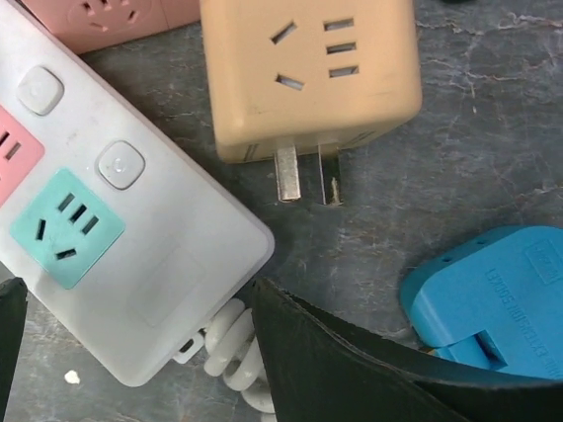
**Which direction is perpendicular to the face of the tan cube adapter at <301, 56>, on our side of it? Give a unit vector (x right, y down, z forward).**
(0.11, 0.00, -0.99)

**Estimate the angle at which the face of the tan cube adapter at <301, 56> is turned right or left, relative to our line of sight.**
8° right

